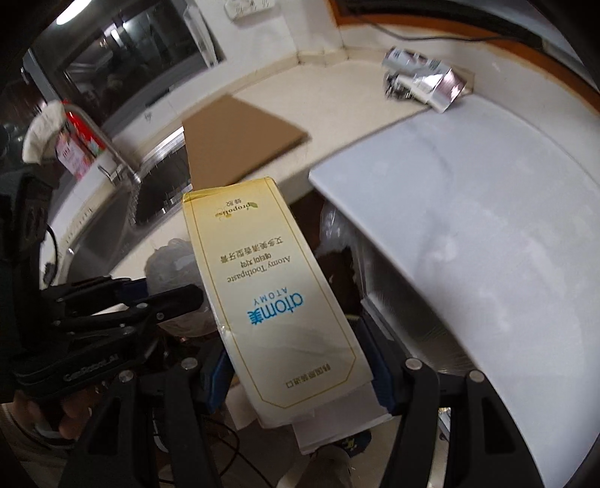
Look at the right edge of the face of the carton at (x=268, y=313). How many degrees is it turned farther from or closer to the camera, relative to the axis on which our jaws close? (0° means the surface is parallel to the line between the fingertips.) 6° farther from the camera
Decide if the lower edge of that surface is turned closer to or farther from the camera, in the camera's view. Closer to the camera
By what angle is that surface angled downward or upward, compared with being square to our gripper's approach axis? 37° upward
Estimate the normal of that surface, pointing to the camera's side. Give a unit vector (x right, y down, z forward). x=0.10, y=-0.43, z=-0.90
